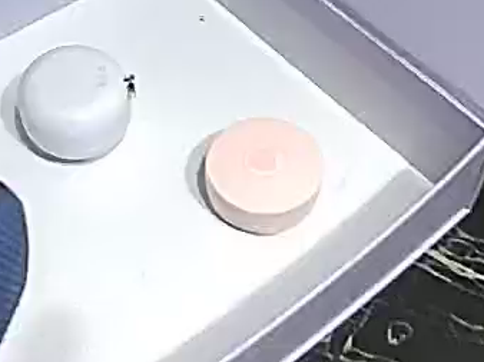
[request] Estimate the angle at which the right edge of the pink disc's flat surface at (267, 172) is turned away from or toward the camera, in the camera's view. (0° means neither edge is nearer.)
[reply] 2° away from the camera
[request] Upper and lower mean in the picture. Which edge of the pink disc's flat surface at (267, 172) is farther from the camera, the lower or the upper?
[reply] the upper edge
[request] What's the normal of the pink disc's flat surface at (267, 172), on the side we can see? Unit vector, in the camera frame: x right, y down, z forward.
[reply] (0.01, -0.49, -0.87)
